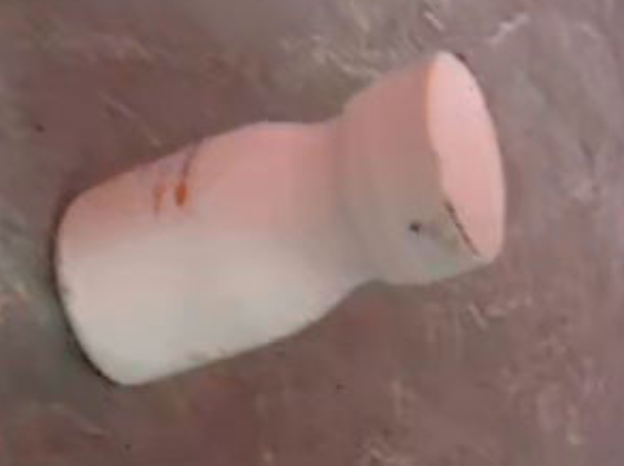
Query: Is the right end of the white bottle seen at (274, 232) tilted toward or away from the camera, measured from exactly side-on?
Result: Toward the camera.
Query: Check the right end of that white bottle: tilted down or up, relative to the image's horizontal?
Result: Up.
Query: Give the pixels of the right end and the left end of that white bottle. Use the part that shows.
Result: (498, 145) and (66, 313)
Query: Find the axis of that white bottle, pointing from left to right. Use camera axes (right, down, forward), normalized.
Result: [0.88, -0.28, -0.37]
